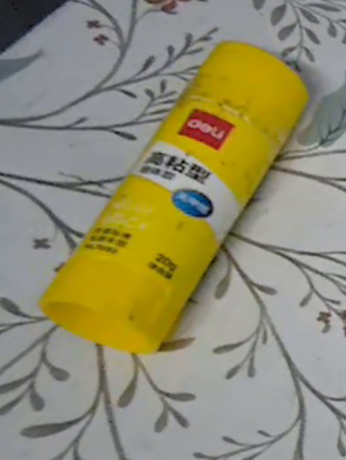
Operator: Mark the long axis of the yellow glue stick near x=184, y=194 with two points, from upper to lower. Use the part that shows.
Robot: x=273, y=55 and x=90, y=341
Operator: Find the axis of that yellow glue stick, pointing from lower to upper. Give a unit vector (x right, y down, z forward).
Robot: x=0.44, y=-0.81, z=0.39
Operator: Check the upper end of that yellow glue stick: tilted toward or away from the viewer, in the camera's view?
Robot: Away
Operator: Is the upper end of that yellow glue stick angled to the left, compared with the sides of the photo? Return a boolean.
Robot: False
